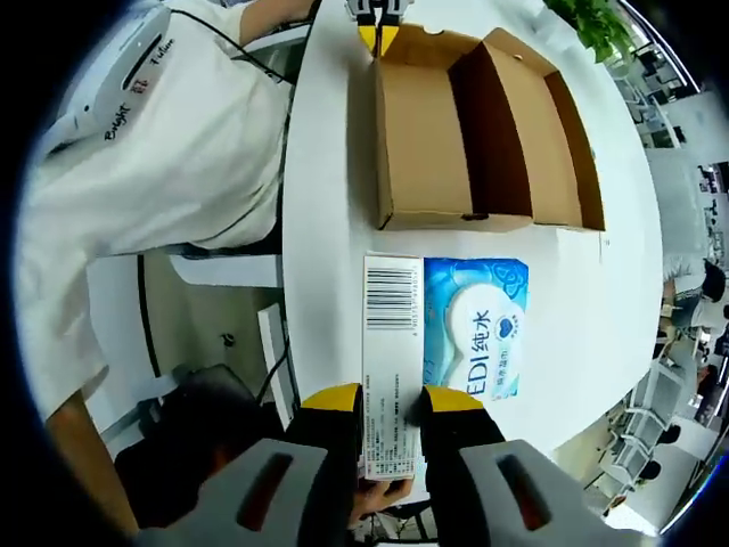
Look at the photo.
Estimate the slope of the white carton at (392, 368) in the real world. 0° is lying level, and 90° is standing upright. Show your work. Ends: upper (393, 255); lower (388, 480)
Axis, lower to upper (right, down, forward): x=0.04, y=-0.98, z=0.22
Up: x=0.06, y=0.03, z=-1.00
Result: 14 degrees.
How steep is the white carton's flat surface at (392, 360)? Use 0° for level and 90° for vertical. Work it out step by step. Normal (right, down, forward): x=0.04, y=-0.22, z=-0.98
Up: x=0.06, y=0.03, z=-1.00
Result: 15 degrees.
